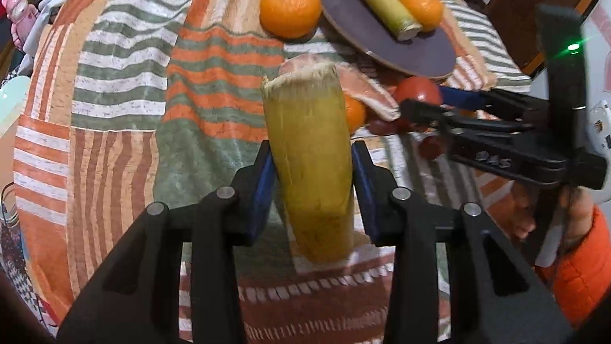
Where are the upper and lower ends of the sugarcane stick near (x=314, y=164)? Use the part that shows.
(x=300, y=63) and (x=330, y=263)
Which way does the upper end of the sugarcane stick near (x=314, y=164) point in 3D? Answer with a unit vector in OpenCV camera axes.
x=-0.14, y=-0.84, z=-0.53
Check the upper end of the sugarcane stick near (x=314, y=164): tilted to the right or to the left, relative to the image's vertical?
left
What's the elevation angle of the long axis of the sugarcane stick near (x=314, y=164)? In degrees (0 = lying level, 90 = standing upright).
44 deg
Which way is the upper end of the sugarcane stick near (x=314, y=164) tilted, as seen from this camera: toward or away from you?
toward
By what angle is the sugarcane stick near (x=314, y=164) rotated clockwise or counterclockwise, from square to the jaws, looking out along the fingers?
CCW by 7 deg
